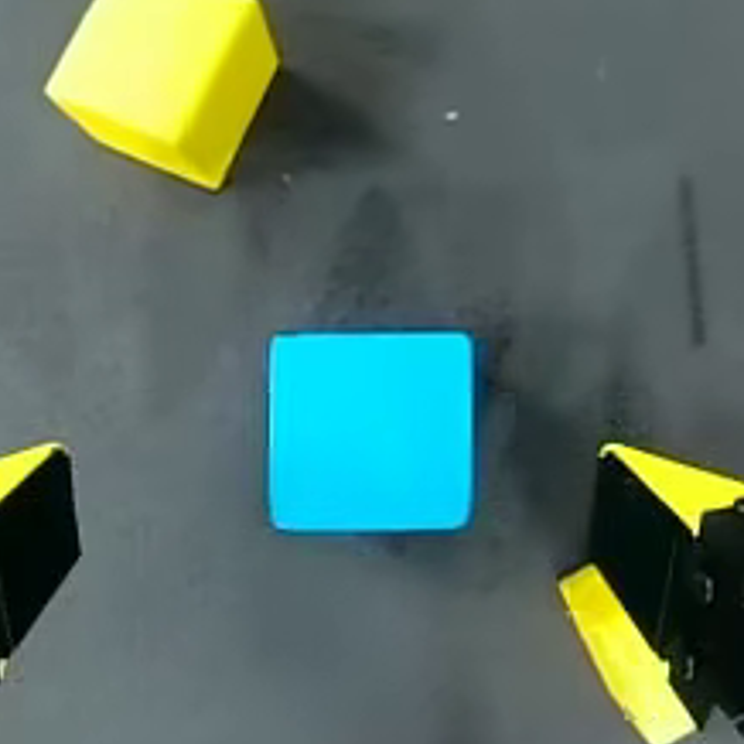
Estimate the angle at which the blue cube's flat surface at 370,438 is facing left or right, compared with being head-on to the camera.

Left by 2 degrees

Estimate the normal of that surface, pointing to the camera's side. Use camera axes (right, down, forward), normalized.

[-0.04, 0.02, -1.00]

